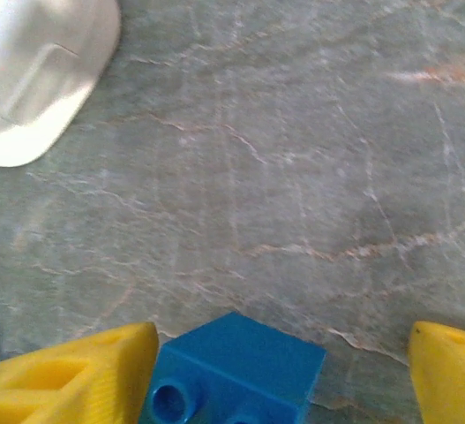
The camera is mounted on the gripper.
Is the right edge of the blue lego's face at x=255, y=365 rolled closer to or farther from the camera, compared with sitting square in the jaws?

farther

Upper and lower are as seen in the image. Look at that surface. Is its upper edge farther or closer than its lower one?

farther

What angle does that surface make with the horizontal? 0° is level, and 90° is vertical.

87 degrees

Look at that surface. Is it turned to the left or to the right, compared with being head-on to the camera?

right

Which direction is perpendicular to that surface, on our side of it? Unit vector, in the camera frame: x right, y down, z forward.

[0.30, -0.95, -0.08]

